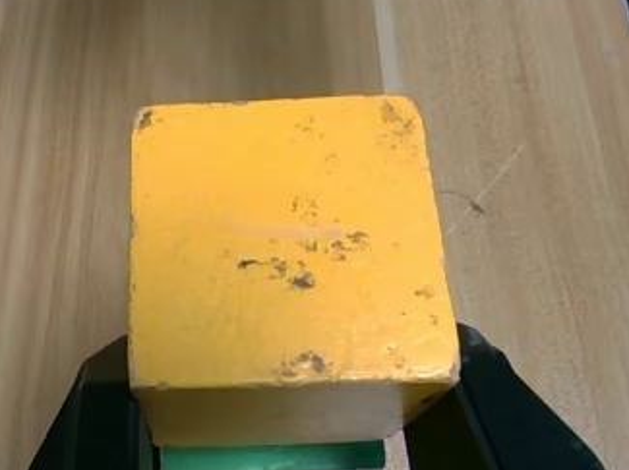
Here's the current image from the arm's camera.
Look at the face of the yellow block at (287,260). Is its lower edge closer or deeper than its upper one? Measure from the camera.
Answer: Closer.
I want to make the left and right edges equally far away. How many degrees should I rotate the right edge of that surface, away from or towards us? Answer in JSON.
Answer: {"turn": "towards", "degrees": 6}
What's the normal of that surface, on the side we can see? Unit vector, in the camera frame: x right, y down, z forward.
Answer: x=0.12, y=-0.45, z=-0.89
